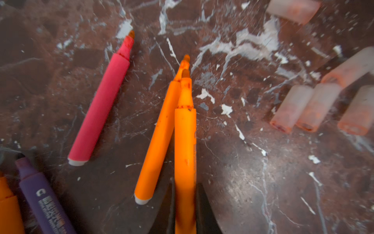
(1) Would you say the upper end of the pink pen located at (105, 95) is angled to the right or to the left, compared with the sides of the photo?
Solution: Right
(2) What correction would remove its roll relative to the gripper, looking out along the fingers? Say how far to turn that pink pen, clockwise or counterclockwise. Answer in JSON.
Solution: {"turn": "CCW", "degrees": 26}
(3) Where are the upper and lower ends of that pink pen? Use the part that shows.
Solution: (133, 30) and (75, 165)
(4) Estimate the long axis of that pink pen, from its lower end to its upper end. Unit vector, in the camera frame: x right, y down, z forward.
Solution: [0.39, -0.92, 0.04]
